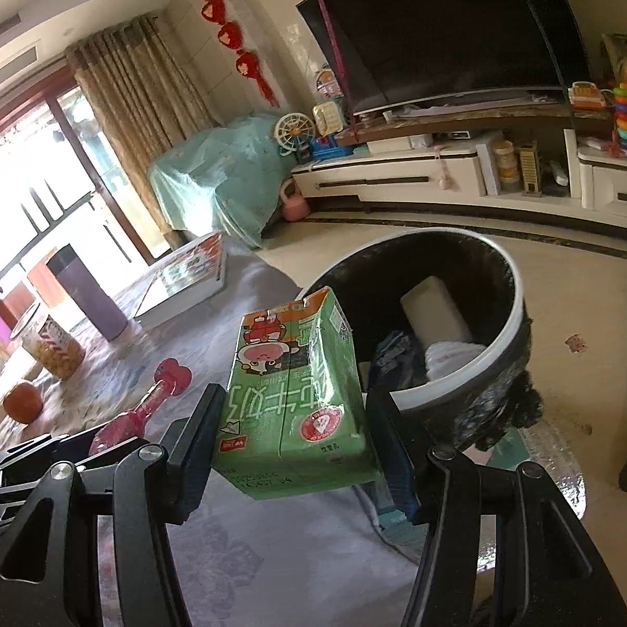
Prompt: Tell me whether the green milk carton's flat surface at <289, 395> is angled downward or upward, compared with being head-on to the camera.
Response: up

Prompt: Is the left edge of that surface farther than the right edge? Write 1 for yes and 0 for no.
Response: 1

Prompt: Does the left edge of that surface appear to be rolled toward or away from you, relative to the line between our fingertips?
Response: away

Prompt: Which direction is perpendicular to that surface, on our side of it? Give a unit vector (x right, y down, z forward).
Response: x=-0.30, y=-0.76, z=-0.57

